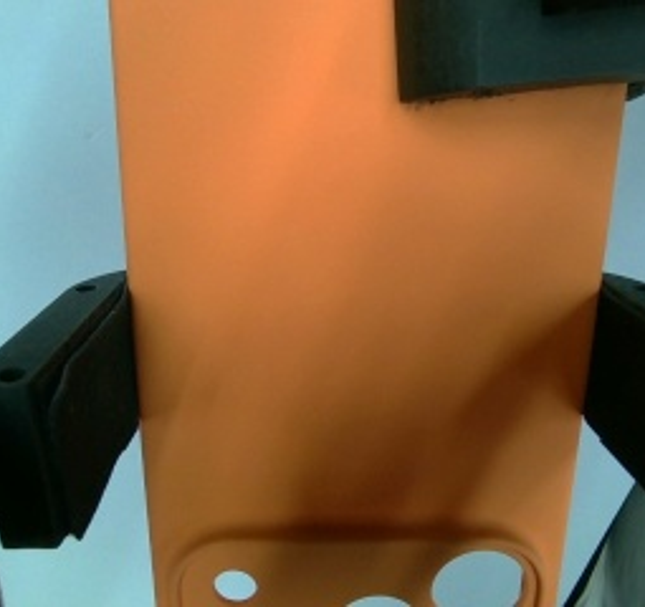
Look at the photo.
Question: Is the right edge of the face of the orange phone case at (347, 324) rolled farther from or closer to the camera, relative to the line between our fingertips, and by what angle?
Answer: farther from the camera by 1 degree

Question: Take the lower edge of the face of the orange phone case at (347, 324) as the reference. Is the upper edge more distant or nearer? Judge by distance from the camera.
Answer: nearer

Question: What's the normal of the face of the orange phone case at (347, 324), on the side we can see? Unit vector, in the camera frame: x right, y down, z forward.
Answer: [0.01, 0.24, -0.97]

